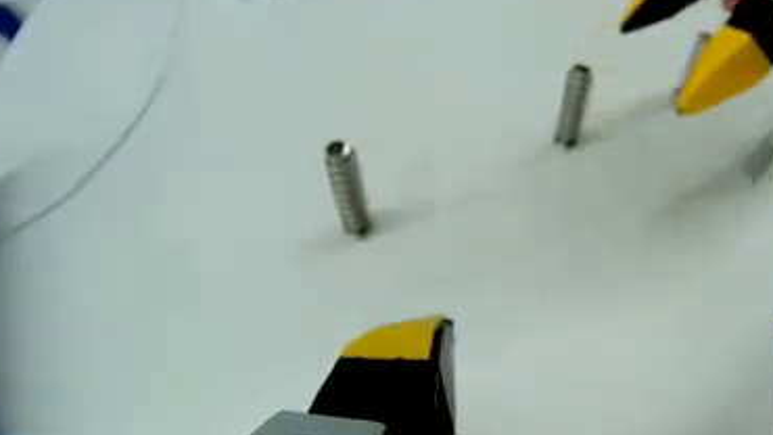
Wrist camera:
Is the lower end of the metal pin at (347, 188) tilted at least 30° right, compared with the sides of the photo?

No

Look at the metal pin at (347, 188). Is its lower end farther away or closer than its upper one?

Farther away

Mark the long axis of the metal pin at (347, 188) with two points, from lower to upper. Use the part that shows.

(360, 236) and (336, 140)

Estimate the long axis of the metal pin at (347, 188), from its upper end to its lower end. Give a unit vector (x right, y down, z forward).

x=0.11, y=0.62, z=0.78

